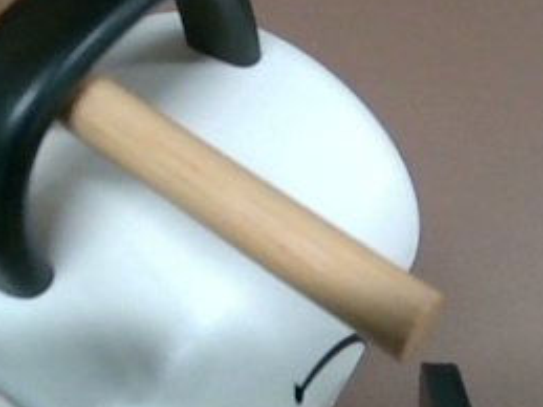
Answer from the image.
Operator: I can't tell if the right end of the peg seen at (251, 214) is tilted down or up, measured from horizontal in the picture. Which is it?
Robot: down
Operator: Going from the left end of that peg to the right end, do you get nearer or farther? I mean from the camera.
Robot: nearer
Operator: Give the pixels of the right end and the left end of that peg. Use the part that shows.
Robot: (429, 328) and (71, 98)
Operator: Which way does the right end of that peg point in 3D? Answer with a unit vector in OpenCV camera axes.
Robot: x=0.80, y=0.51, z=-0.31
